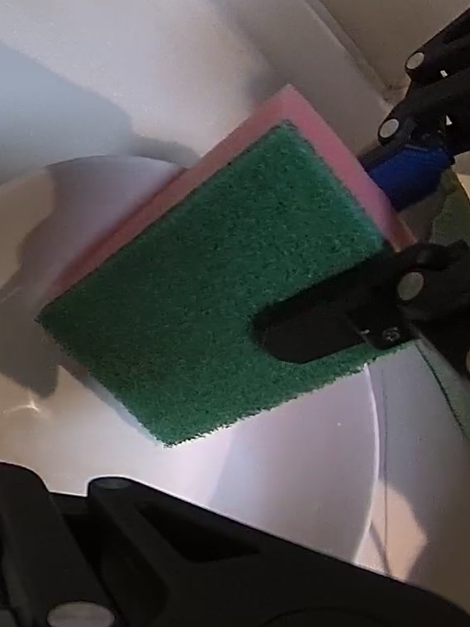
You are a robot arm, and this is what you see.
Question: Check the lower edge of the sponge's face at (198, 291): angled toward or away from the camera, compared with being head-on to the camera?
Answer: away from the camera

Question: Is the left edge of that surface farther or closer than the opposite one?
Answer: farther

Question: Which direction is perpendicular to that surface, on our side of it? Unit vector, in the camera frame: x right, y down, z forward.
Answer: [-0.20, 0.53, -0.83]

